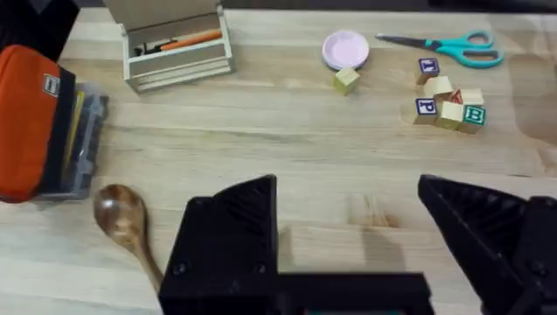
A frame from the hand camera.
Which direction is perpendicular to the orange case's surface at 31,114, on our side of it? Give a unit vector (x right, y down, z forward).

x=0.94, y=-0.12, z=-0.33

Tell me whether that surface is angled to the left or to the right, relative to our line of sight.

To the right.

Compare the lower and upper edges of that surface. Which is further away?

The upper edge.

